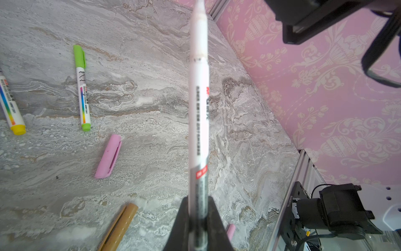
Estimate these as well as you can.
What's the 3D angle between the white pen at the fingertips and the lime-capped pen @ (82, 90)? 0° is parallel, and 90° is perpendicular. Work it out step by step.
Ends: lower (197, 250); upper (199, 0)
Axis, upper to lower (right, down, forward): (-0.01, 0.99, 0.12)
Other ends: upper (78, 45); lower (86, 131)
Other axis, lower to upper: (-0.34, -0.89, 0.30)
Result: 32 degrees
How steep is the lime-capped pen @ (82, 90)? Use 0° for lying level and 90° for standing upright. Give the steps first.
Ends: upper (78, 45); lower (86, 131)
Axis, lower to upper (right, down, forward): (-0.34, -0.89, 0.30)
Up: (0.56, -0.43, -0.71)
Result: 1 degree
